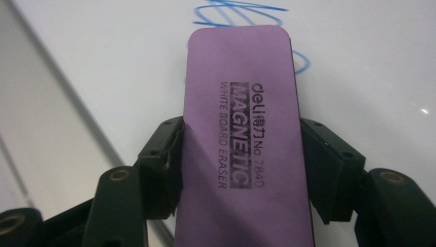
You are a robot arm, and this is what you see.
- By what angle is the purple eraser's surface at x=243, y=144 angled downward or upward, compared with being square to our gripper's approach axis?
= Upward by 36°.
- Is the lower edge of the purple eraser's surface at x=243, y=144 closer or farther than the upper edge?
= Closer.
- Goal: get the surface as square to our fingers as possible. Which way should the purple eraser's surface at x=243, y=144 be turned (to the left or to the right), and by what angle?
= Turn it to the right by 7°.
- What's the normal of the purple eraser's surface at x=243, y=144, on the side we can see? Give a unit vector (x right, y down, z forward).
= x=-0.08, y=-0.32, z=-0.94
